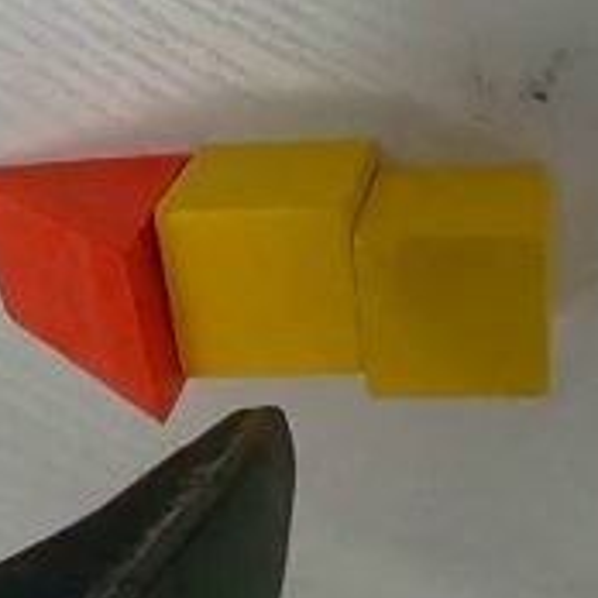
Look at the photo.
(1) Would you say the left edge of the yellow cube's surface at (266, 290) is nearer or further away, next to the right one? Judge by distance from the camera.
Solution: Further away
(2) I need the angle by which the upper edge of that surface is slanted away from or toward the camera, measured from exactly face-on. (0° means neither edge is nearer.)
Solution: Toward by 26°
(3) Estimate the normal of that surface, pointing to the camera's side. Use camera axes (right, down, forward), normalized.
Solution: [-0.14, 0.44, -0.89]
